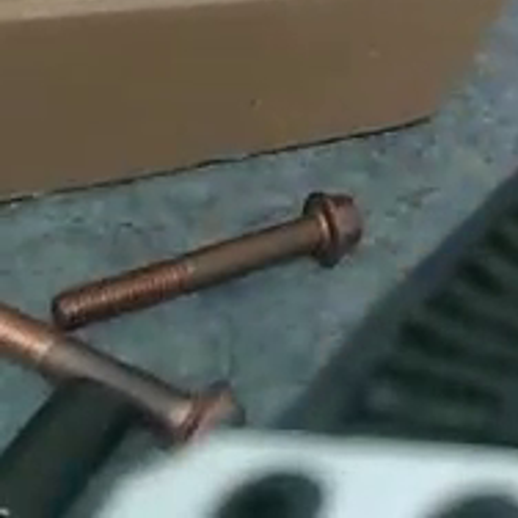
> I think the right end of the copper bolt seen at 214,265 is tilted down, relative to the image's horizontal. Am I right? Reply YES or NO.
NO
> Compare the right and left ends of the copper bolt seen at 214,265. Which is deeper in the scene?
right
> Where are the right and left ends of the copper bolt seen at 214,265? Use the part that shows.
361,219 and 52,314
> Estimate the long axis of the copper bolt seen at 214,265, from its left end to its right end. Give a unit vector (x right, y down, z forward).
x=0.89, y=-0.24, z=0.40
